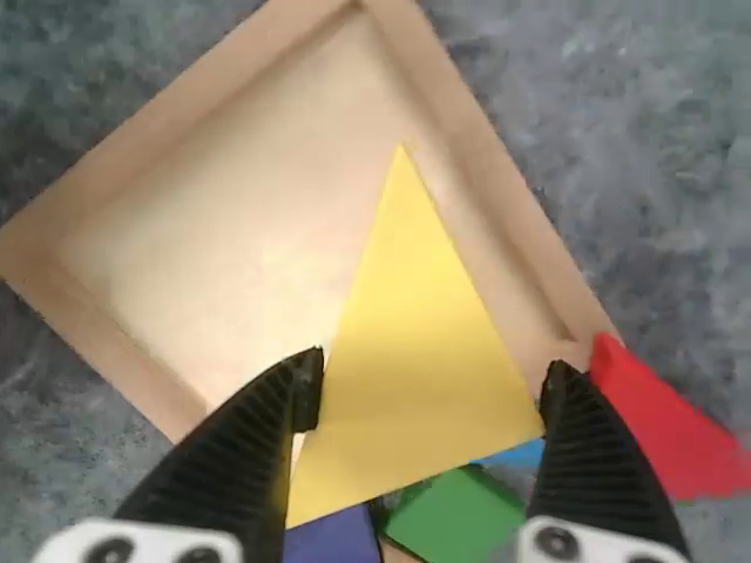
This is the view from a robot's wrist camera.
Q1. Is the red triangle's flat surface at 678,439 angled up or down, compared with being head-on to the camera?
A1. down

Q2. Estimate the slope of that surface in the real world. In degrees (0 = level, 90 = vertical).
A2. 3 degrees

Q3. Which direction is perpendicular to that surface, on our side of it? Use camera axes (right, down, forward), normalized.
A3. x=0.06, y=0.37, z=-0.93

